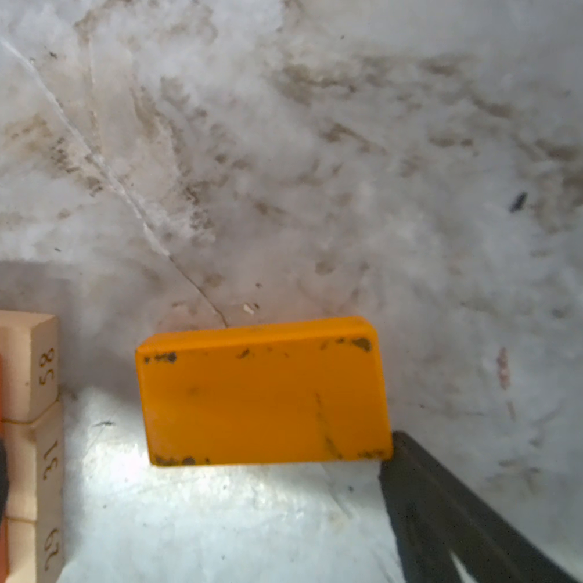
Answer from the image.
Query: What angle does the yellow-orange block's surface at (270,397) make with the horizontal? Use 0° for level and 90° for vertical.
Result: 0 degrees.
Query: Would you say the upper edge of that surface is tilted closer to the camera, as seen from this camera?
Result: Yes.
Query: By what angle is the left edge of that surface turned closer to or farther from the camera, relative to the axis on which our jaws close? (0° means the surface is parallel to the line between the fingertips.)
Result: 11 degrees farther.
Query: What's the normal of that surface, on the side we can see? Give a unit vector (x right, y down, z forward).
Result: [0.05, 0.19, -0.98]
